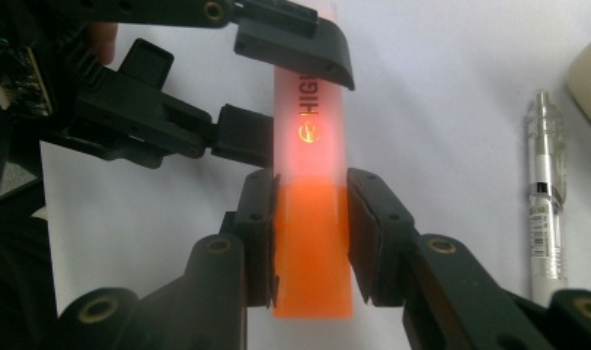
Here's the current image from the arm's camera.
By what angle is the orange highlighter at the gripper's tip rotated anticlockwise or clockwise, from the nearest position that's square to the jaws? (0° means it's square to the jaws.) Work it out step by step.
Ends: upper (308,67); lower (314,317)
Axis, lower to upper (right, down, forward): [-0.01, -0.97, 0.24]
Fingers: [-0.04, -0.31, 0.95]
Result: 0°

